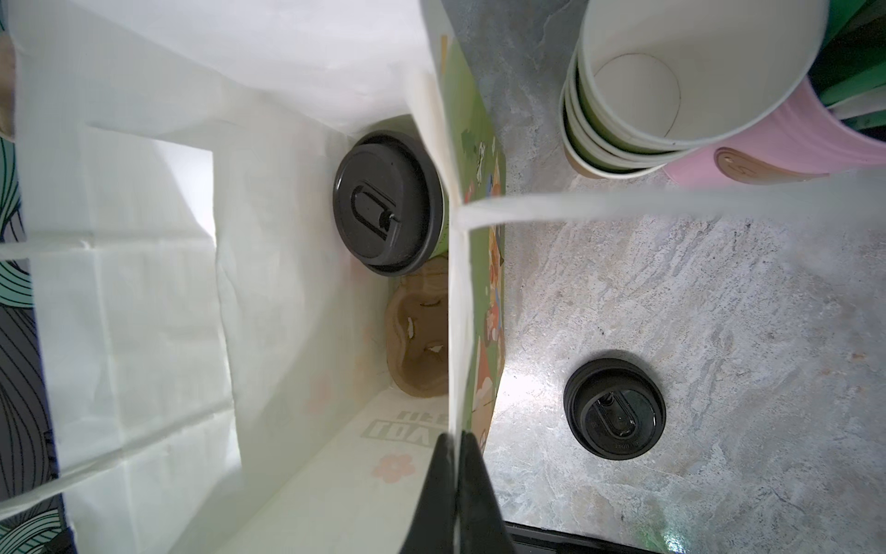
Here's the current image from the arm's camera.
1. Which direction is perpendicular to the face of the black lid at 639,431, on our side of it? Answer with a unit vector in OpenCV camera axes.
x=-0.18, y=0.12, z=-0.98
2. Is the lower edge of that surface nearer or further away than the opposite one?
Further away.
